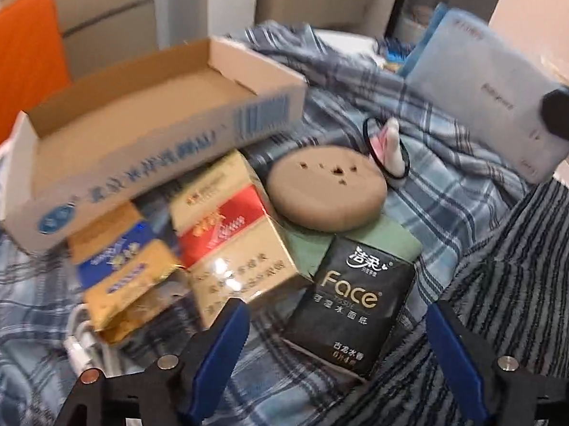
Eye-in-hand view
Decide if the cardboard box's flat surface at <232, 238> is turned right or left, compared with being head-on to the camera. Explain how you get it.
Normal (right, down, forward): x=-0.37, y=-0.41, z=-0.83
Result: left
